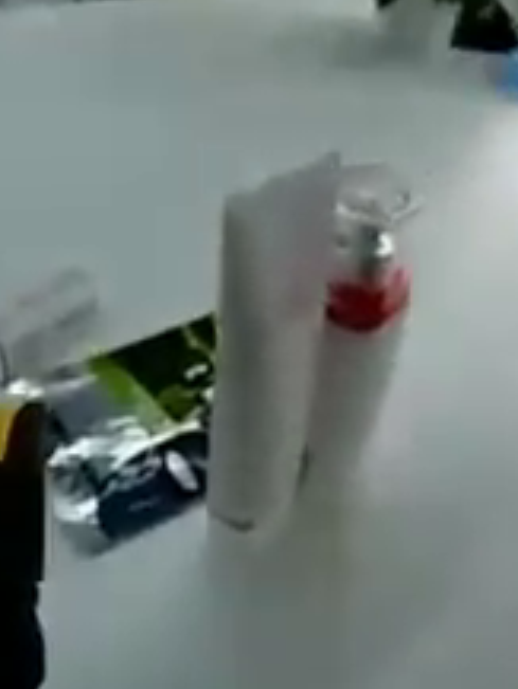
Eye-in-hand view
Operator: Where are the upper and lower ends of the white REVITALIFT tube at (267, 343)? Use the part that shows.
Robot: (287, 151) and (247, 532)
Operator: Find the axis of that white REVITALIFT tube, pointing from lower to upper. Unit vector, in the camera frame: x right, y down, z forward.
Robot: (0.08, -0.80, -0.60)
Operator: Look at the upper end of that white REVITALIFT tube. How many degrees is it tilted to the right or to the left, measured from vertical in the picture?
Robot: 6° right
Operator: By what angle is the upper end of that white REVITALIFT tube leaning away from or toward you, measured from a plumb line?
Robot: 3° away
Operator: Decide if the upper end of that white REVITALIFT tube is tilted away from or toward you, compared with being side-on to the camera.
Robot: Toward
